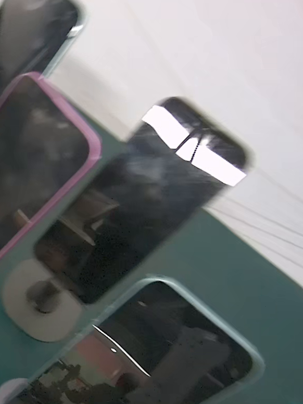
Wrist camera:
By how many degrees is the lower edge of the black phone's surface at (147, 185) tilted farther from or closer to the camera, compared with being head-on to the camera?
farther by 5 degrees
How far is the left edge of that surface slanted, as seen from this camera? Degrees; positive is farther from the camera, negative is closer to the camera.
0
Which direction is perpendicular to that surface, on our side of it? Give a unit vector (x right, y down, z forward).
x=0.02, y=0.12, z=-0.99
